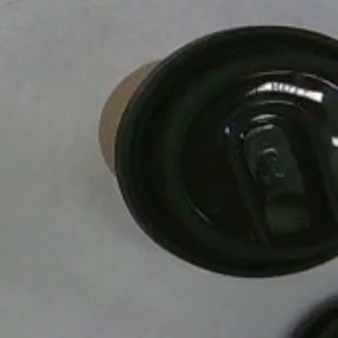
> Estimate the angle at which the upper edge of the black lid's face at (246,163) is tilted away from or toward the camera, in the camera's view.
5 degrees toward.
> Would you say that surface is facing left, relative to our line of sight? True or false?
False.
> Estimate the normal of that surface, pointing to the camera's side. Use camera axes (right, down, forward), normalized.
(0.31, 0.09, -0.95)
